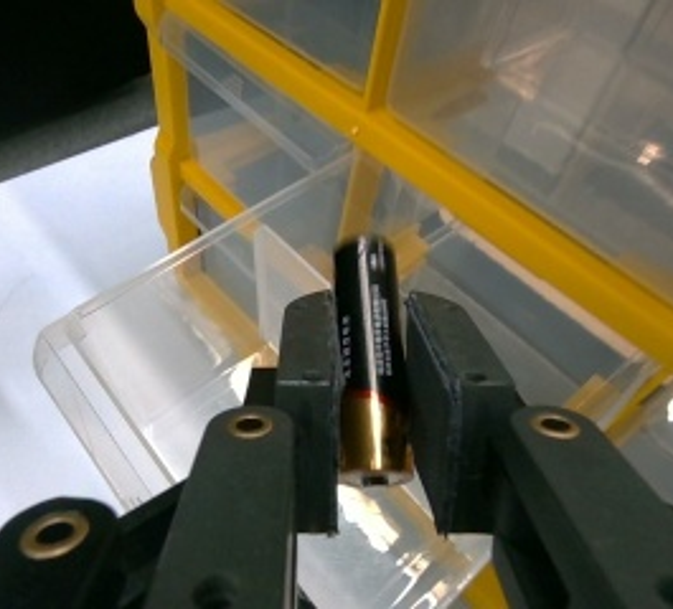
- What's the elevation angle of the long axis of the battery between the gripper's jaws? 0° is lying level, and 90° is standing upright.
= 11°
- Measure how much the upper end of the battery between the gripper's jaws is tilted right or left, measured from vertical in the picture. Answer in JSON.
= {"direction": "left", "degrees": 2}
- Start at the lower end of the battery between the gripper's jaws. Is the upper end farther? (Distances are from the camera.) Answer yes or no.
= yes
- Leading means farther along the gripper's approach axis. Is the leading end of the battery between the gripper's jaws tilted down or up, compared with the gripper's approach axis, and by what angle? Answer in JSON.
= {"direction": "up", "degrees": 45}
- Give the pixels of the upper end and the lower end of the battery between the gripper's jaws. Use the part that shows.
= [368, 234] and [376, 486]
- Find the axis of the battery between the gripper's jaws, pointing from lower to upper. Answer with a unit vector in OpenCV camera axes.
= x=0.00, y=-0.89, z=0.45
